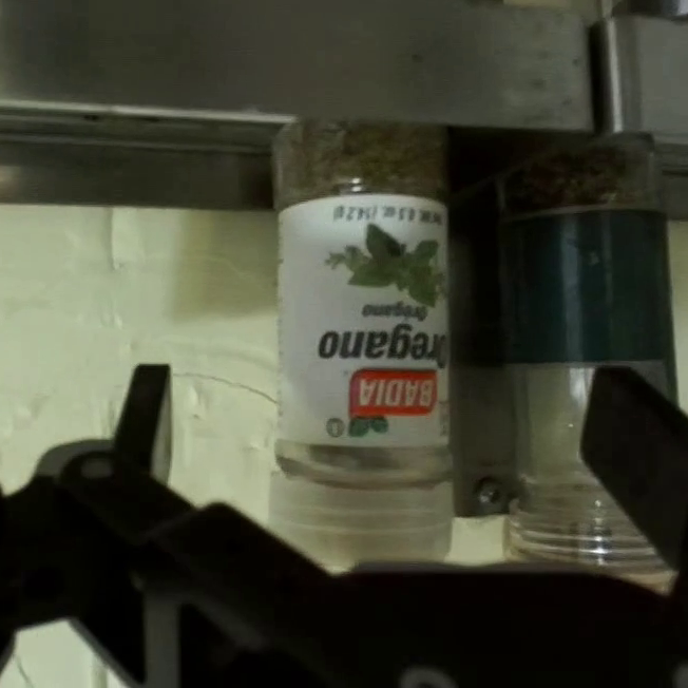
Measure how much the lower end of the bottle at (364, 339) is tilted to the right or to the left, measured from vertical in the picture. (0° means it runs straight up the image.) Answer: 2° right
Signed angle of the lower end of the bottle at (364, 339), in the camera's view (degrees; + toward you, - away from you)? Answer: -1
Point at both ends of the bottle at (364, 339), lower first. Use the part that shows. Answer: (371, 568) and (357, 117)
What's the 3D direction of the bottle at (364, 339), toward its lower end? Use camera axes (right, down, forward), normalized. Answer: [0.03, 1.00, 0.03]
